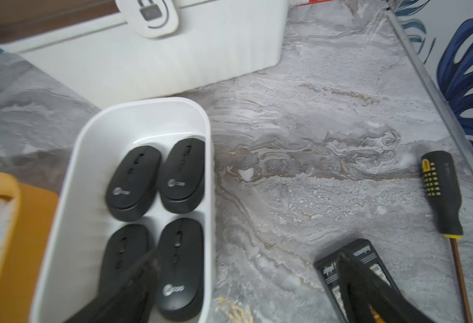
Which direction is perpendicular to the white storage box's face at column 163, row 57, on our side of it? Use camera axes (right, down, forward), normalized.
[0.25, 0.92, -0.29]
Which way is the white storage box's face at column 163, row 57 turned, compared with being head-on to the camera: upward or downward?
down
